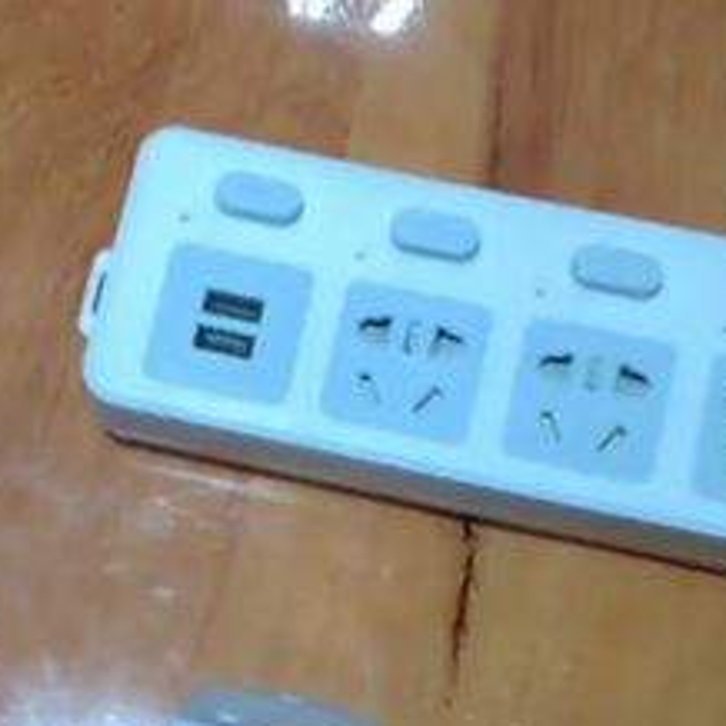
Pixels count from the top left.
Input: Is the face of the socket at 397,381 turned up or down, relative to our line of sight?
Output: up
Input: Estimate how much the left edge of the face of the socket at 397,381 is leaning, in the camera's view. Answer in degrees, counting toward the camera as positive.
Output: 3
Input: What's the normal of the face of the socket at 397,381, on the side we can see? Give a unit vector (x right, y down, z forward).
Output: x=0.03, y=-0.32, z=-0.95
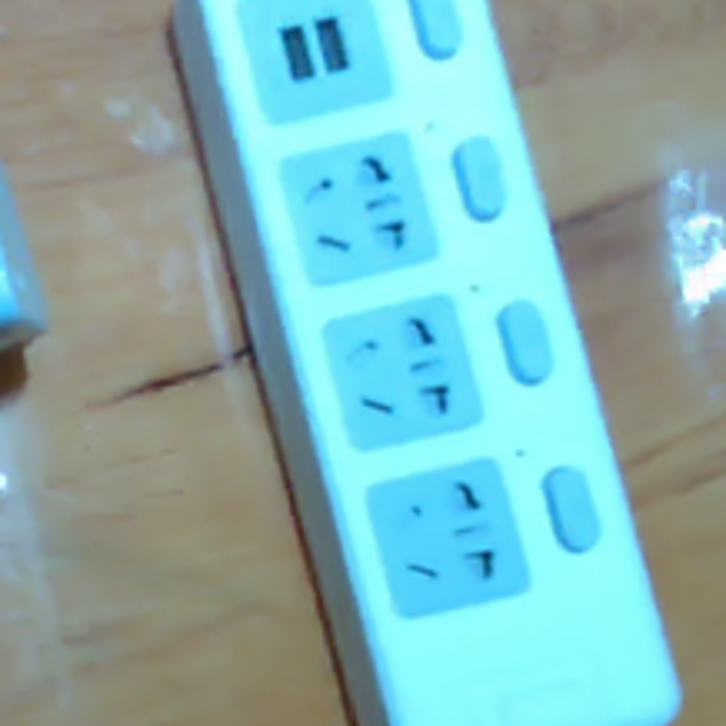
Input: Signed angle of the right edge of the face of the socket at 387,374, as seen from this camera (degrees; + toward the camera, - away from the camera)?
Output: -18
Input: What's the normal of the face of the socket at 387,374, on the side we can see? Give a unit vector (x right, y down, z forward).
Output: x=0.29, y=-0.18, z=-0.94
